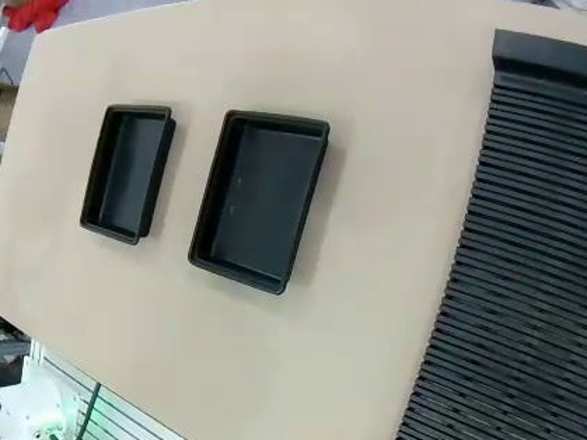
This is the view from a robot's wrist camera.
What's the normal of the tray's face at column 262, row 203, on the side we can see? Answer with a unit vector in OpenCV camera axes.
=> x=-0.49, y=-0.14, z=-0.86
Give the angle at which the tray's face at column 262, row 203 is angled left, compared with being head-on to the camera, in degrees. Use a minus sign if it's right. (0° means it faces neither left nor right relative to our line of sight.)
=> 33
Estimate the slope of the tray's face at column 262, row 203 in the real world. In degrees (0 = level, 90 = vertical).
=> 1 degree.
